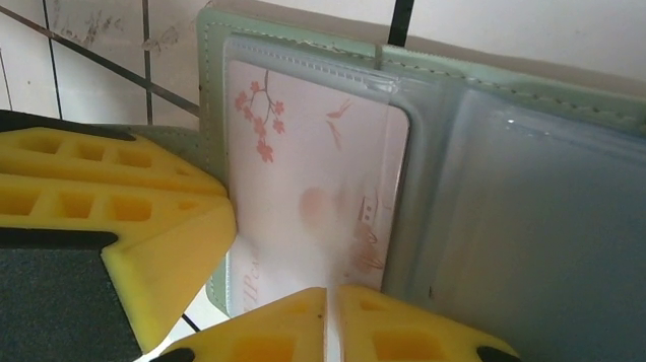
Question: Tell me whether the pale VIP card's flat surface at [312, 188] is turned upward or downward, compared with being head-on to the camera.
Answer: down

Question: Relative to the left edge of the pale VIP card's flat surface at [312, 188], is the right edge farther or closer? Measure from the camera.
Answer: closer

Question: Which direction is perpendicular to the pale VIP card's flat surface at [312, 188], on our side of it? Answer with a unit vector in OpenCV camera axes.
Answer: (-0.65, 0.26, -0.71)

